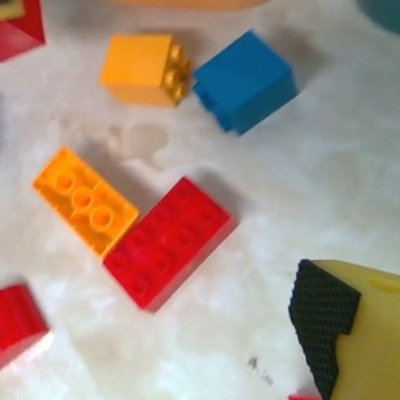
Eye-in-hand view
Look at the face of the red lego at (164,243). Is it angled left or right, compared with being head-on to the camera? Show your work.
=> Normal (right, down, forward): x=-0.19, y=-0.21, z=-0.96
Result: left
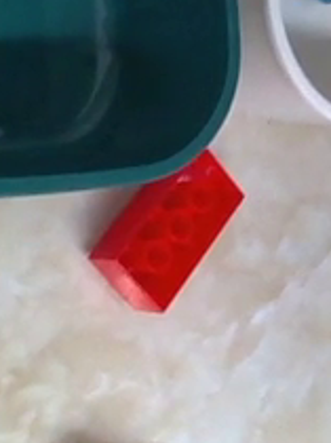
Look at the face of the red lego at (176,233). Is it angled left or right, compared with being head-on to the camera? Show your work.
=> Normal (right, down, forward): x=0.55, y=-0.04, z=-0.84
Result: right
